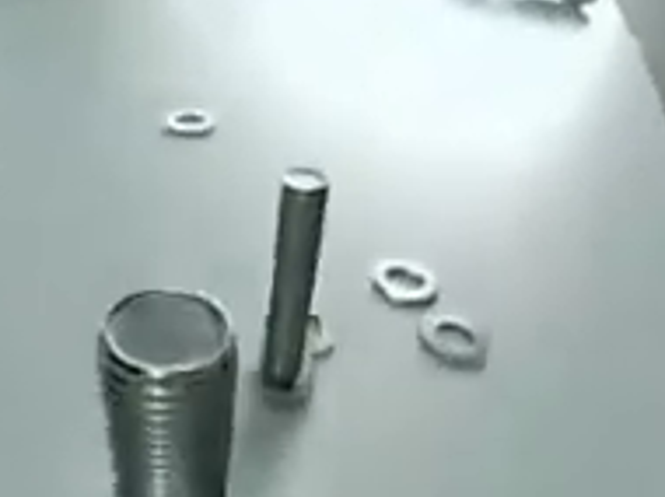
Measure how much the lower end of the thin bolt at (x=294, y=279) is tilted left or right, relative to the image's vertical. left by 7°
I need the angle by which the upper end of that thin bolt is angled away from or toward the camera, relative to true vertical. 0°
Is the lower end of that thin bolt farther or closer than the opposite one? farther
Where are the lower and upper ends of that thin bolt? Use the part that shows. (x=279, y=391) and (x=306, y=168)
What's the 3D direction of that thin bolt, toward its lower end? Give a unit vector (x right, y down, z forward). [-0.14, 0.79, 0.59]
